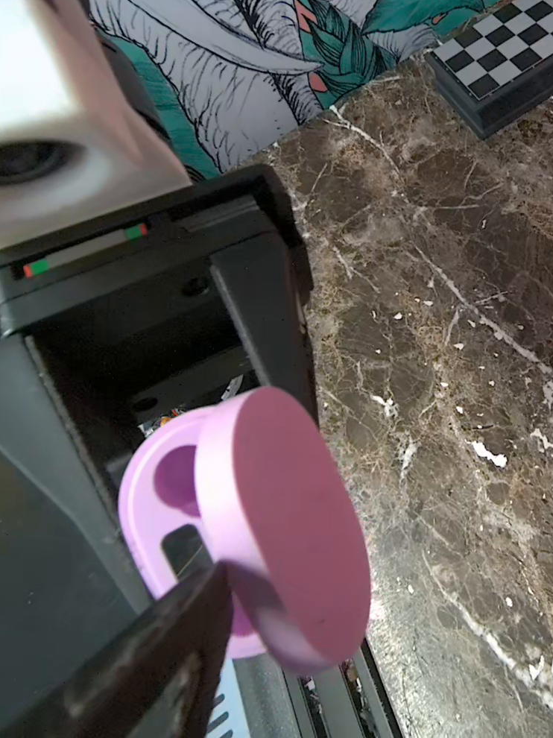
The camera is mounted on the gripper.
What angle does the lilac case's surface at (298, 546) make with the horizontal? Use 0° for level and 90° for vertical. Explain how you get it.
Normal (right, down, forward): (0.74, -0.42, -0.53)
Up: (-0.51, -0.40, -0.76)
Result: 79 degrees.

